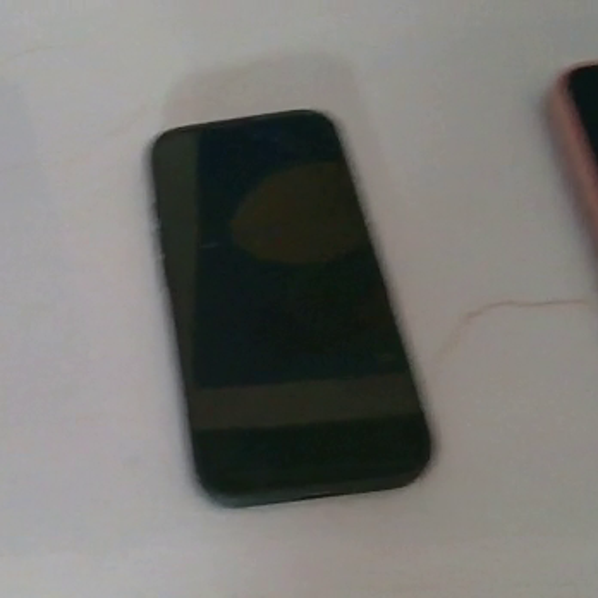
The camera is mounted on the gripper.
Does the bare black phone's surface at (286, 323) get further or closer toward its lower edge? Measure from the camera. Closer.
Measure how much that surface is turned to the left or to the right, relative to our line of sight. Right by 9°.
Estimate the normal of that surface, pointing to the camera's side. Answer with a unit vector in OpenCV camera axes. x=0.14, y=-0.54, z=-0.83
